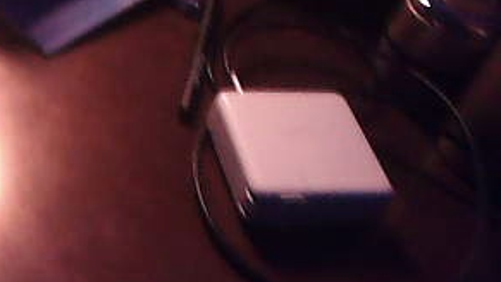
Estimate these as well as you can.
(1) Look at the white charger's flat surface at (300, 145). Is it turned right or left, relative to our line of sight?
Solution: Right.
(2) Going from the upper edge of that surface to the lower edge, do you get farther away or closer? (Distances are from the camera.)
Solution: Closer.
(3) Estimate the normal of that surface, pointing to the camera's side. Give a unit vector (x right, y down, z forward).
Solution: x=0.31, y=-0.66, z=-0.68
